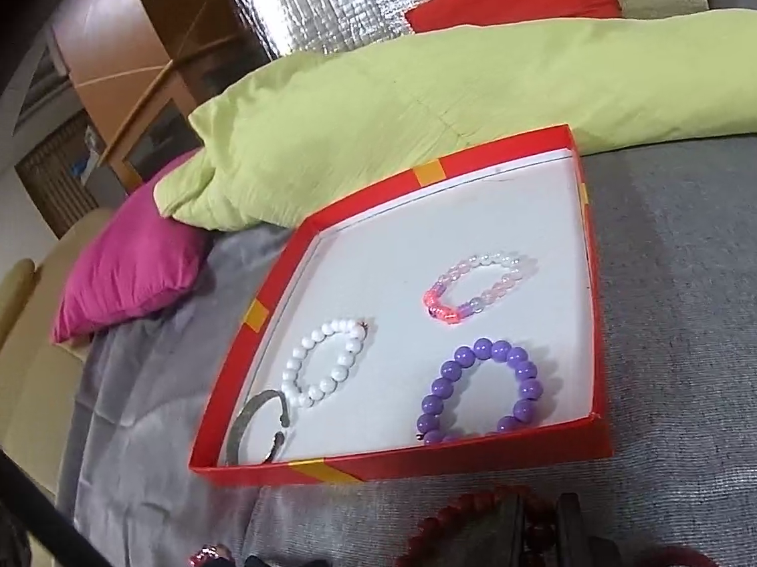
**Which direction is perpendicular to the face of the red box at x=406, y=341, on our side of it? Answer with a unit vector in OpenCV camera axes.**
[-0.54, -0.69, -0.48]

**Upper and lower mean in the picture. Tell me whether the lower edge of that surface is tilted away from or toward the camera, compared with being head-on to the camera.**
Toward.

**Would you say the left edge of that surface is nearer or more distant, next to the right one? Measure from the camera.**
More distant.

